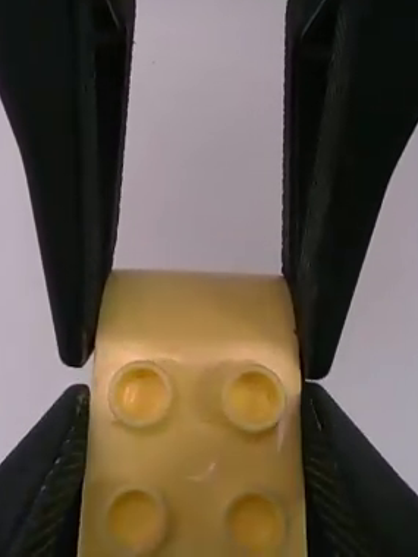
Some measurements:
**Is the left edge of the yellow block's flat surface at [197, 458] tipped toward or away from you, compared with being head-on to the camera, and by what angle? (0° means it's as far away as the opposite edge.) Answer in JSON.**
{"direction": "none", "degrees": 0}

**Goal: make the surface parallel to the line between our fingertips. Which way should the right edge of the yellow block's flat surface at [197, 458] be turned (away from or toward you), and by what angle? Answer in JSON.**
{"turn": "away", "degrees": 1}

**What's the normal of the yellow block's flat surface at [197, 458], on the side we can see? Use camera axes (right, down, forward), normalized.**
x=0.02, y=-0.25, z=-0.97

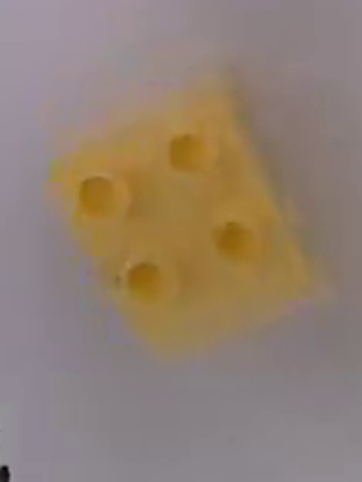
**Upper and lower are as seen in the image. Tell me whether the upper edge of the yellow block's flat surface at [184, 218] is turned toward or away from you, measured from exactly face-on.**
toward

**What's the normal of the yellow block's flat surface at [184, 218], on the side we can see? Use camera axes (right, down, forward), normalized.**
x=-0.07, y=0.34, z=-0.94

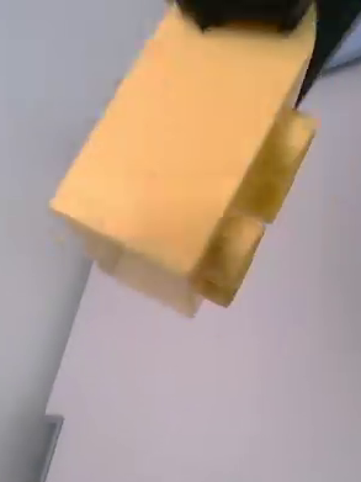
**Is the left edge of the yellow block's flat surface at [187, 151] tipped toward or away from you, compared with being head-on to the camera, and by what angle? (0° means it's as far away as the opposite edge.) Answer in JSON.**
{"direction": "none", "degrees": 0}

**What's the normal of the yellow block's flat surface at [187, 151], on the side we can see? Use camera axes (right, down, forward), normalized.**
x=-0.01, y=-0.29, z=-0.96

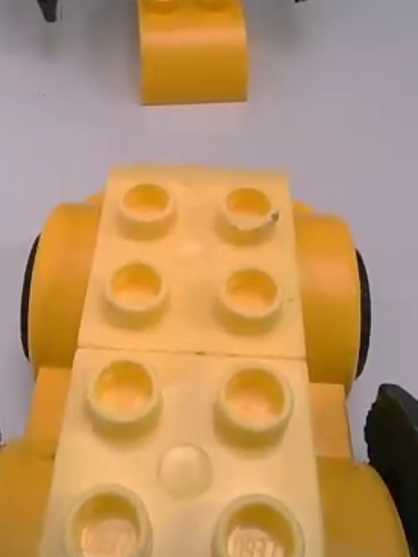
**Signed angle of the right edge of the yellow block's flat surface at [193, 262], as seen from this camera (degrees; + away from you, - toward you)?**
2

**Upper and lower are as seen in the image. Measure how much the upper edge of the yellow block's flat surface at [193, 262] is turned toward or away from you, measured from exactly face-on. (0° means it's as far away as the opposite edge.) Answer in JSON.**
{"direction": "away", "degrees": 35}

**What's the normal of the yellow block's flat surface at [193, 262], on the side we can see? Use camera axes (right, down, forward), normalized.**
x=0.05, y=-0.55, z=-0.83

